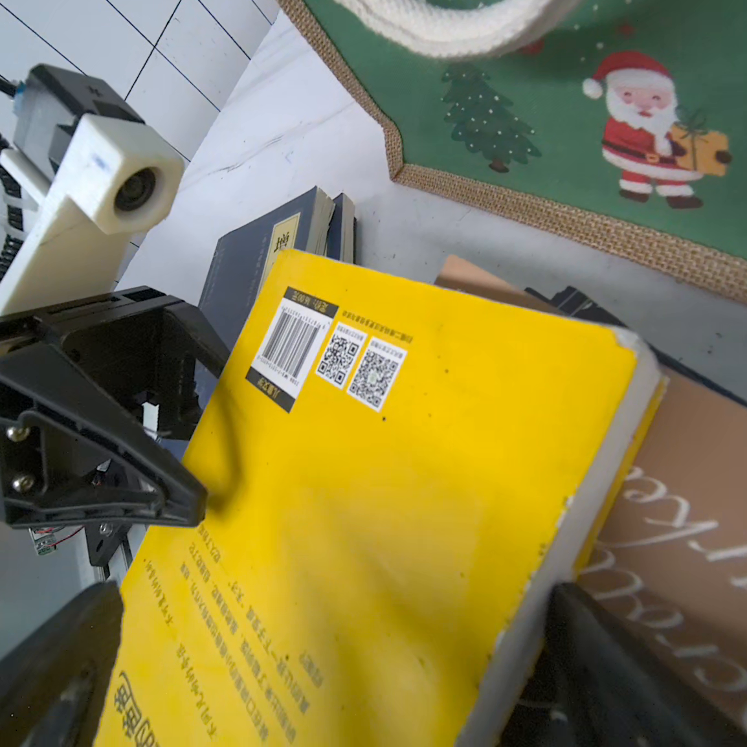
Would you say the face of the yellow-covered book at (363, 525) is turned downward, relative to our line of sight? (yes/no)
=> No
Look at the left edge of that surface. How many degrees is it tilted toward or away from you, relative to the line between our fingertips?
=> Away by 40°
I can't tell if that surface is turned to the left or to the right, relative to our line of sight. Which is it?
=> Left
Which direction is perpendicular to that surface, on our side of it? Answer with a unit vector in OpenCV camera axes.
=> (-0.58, -0.36, -0.73)
